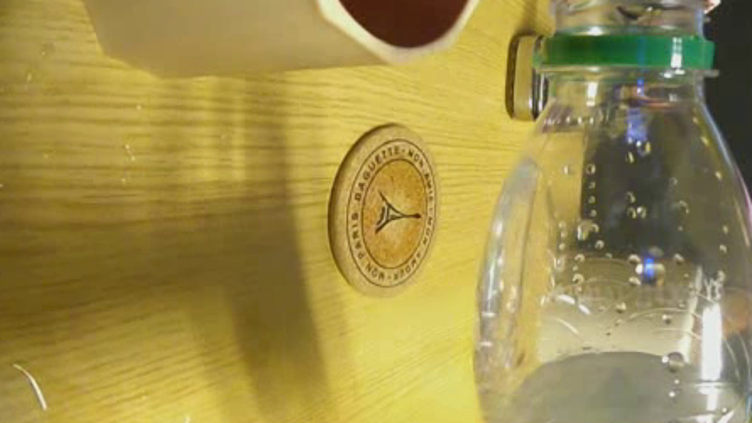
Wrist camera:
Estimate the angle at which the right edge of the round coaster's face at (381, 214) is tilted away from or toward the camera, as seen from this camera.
away by 49°

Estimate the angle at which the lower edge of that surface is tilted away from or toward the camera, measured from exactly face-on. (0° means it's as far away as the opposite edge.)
toward by 4°

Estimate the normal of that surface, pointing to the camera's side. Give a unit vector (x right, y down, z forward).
x=0.74, y=-0.04, z=-0.67

